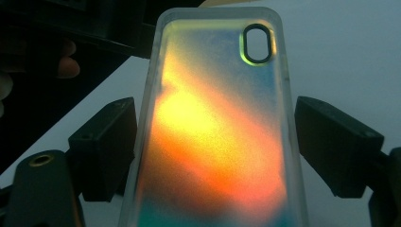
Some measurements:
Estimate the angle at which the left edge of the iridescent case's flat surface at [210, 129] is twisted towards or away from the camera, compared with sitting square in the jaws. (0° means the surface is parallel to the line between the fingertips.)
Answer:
5° away from the camera
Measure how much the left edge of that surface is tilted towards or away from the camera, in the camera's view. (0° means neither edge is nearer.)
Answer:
2° away from the camera
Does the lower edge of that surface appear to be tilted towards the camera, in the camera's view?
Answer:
Yes
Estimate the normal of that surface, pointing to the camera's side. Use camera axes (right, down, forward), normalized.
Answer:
(-0.07, -0.30, -0.95)
